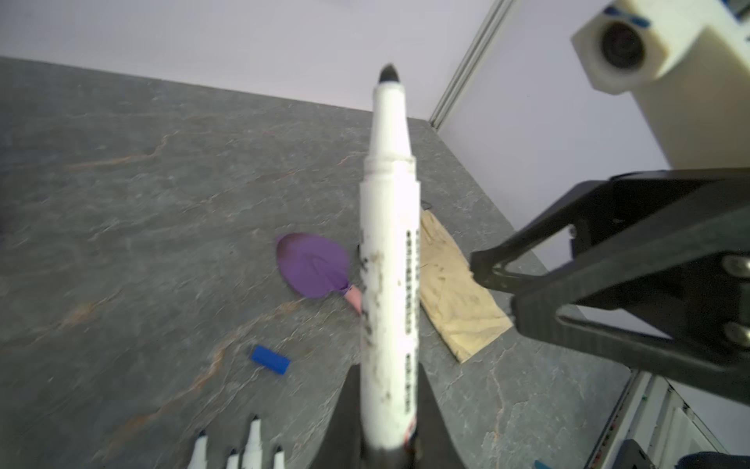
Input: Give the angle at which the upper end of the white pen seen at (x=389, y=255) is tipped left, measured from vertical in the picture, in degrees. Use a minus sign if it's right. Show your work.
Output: Ends: upper (x=390, y=65); lower (x=389, y=468)
Result: 0
